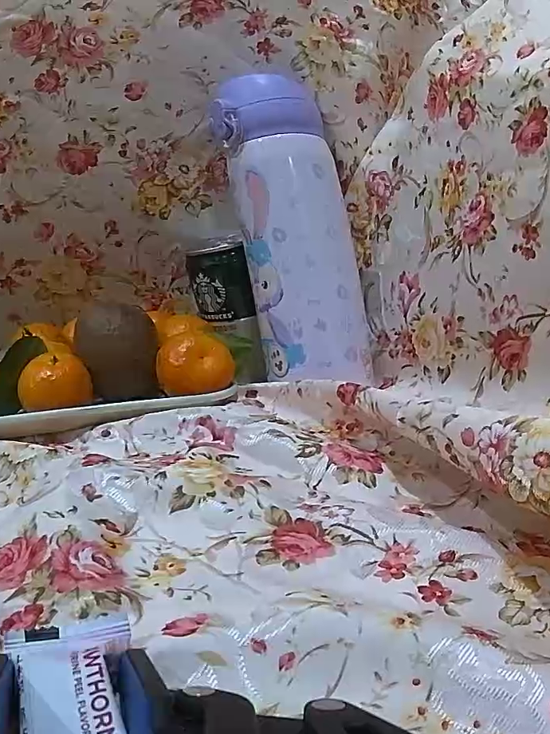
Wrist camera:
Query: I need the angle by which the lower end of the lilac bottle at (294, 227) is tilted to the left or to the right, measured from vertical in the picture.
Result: 12° to the right
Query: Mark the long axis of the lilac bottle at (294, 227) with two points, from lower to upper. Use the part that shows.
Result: (320, 386) and (256, 73)
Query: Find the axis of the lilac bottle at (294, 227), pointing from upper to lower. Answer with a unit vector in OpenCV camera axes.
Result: x=0.12, y=0.99, z=0.10
